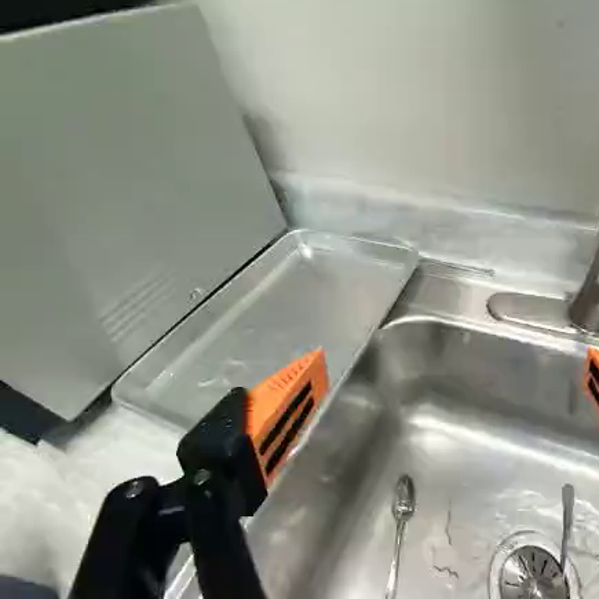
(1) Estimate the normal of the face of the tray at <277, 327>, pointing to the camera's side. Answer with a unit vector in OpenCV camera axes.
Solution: [-0.30, -0.70, -0.65]
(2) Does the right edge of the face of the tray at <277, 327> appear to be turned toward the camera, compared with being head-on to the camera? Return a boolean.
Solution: True
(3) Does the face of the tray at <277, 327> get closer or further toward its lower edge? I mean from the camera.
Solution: Closer
